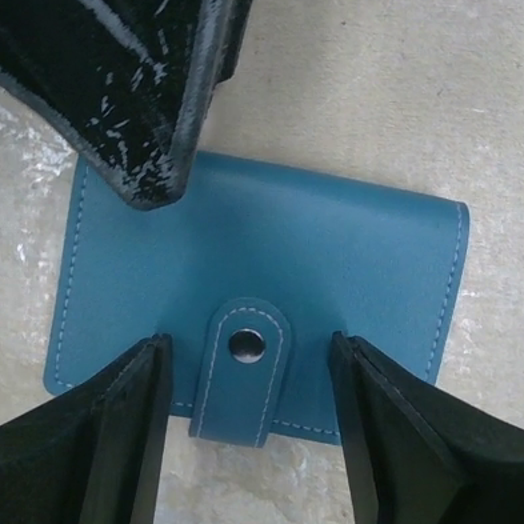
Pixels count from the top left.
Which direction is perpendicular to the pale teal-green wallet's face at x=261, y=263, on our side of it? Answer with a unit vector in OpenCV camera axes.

(0.05, 0.10, -0.99)

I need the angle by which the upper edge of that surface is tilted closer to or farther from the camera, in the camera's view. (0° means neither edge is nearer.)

6 deg closer.

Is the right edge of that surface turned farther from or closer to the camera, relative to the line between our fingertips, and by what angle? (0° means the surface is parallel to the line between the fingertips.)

2 deg farther.

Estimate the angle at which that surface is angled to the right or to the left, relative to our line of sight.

3 deg right.

